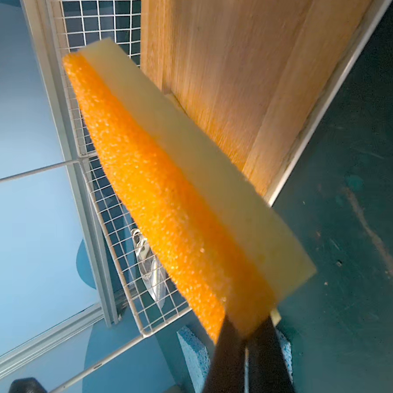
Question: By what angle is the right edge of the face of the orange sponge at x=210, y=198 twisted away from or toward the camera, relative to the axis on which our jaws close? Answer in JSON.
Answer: {"direction": "away", "degrees": 2}

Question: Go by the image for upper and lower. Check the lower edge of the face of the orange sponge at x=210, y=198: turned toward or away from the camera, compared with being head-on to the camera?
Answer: Toward

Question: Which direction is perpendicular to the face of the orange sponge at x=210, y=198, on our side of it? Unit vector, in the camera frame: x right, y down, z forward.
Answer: (-0.09, -0.39, -0.92)

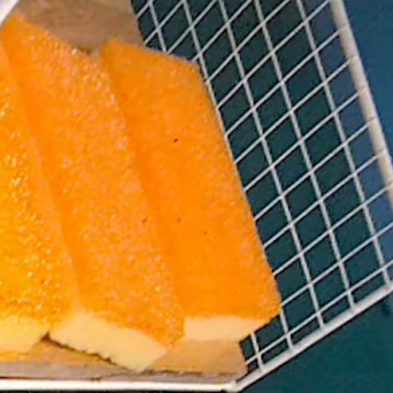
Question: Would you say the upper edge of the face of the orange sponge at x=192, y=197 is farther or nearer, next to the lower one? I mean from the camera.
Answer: Farther

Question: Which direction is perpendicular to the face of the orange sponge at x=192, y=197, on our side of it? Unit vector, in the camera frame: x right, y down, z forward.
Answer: (0.77, -0.52, -0.37)

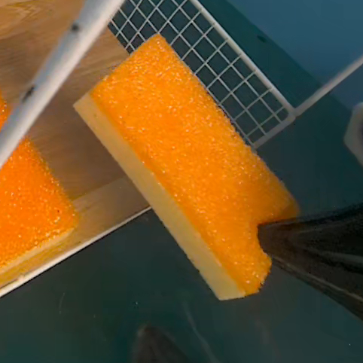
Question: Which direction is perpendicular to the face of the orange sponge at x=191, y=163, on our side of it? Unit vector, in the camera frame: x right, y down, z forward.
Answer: (0.63, -0.32, -0.71)

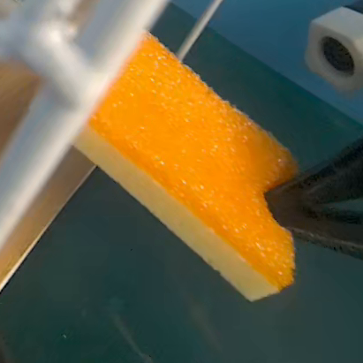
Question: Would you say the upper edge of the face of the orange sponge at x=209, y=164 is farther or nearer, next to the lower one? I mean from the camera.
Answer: Farther

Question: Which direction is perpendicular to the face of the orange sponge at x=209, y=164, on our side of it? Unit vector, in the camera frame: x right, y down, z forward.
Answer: (0.59, -0.46, -0.67)

